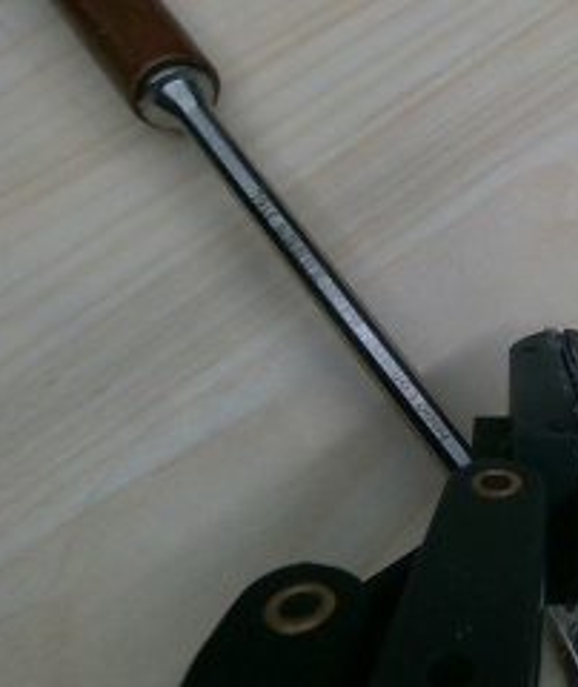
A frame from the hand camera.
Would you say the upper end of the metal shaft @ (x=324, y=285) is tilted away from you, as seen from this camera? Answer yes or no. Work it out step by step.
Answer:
Ends: upper (x=159, y=71); lower (x=463, y=465)
Axis, lower to upper (right, down, forward): x=-0.56, y=-0.78, z=0.29
Result: yes
